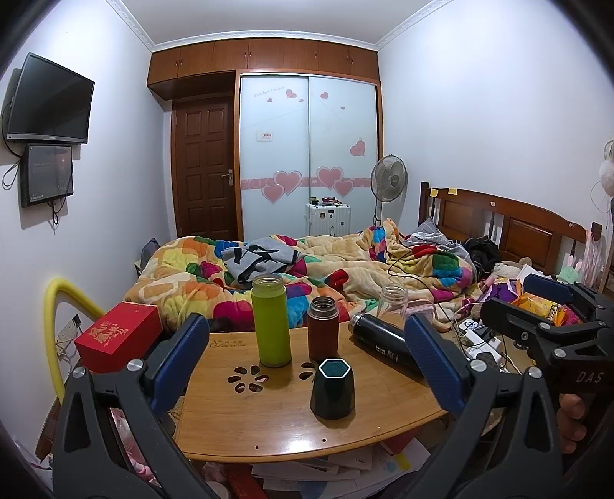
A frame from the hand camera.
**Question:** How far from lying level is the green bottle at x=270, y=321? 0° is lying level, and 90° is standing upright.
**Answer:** 87 degrees.

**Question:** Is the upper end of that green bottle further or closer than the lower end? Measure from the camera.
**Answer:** Closer.

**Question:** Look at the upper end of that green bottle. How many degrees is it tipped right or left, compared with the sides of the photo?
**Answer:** Left by 6 degrees.

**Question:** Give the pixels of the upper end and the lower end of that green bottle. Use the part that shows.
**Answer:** x=266, y=274 and x=276, y=367

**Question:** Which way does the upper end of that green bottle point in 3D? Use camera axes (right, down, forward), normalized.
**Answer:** (-0.03, -0.97, -0.25)

